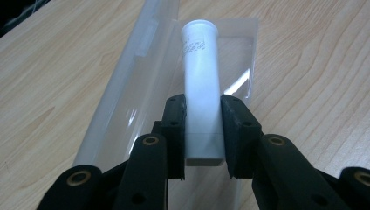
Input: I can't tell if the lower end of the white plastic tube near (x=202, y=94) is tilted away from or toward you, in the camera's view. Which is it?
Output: toward
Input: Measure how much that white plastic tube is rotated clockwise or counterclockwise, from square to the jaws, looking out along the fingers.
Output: 2 degrees CCW
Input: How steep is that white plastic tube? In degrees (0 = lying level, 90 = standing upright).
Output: 6 degrees
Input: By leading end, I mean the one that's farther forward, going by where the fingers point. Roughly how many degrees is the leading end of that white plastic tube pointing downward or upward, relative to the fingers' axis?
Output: 52 degrees up
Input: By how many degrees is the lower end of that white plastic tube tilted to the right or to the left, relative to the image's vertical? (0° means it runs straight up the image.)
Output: 3 degrees right
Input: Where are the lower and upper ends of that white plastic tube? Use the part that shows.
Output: (x=206, y=165) and (x=197, y=20)
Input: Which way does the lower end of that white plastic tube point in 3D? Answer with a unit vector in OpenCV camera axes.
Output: (0.02, 0.94, -0.34)
